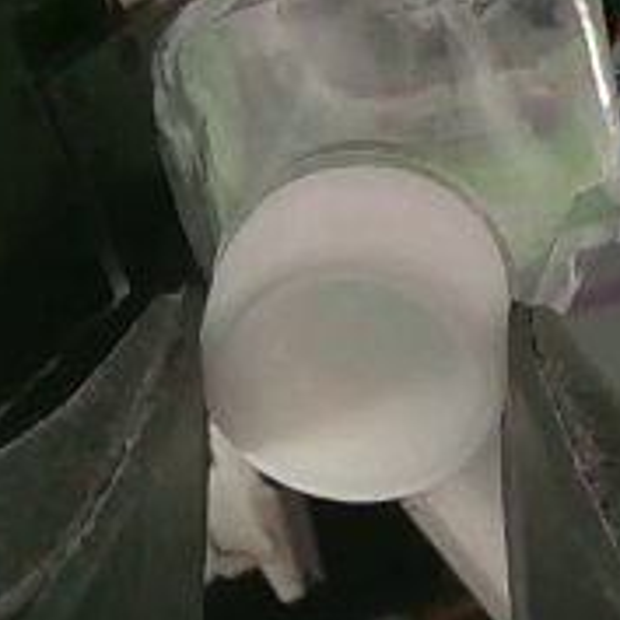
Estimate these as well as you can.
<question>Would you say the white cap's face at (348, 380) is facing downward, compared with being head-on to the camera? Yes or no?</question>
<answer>Yes</answer>
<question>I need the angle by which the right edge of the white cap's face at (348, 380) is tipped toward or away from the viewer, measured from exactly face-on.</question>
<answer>Toward the viewer by 5 degrees</answer>
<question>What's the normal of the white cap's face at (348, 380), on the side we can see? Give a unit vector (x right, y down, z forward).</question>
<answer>(-0.11, 0.40, -0.91)</answer>
